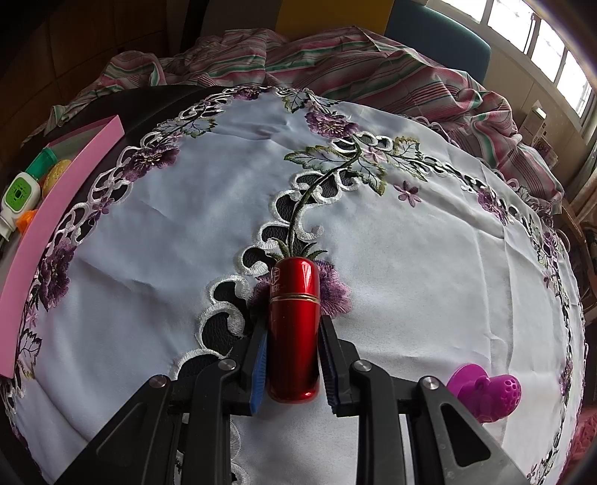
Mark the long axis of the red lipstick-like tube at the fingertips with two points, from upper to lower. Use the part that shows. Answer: (295, 257) and (292, 403)
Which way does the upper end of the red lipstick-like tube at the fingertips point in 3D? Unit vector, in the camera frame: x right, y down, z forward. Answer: [0.01, -0.93, 0.36]
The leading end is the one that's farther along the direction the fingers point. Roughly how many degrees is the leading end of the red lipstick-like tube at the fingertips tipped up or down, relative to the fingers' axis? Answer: up by 58°
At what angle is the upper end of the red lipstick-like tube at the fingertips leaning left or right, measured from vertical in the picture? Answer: right by 1°
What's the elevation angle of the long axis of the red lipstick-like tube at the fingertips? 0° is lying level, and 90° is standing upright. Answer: 12°
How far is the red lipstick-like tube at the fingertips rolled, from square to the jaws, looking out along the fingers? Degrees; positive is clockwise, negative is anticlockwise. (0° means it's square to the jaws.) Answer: 1
